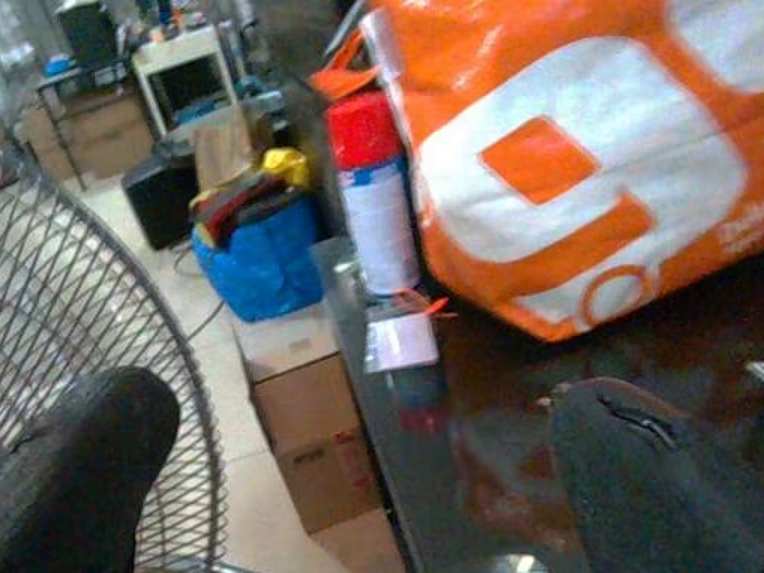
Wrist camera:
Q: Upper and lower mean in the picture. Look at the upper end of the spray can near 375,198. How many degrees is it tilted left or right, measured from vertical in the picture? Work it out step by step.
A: Ends: upper 356,95; lower 392,294
Result: Left by 10°.
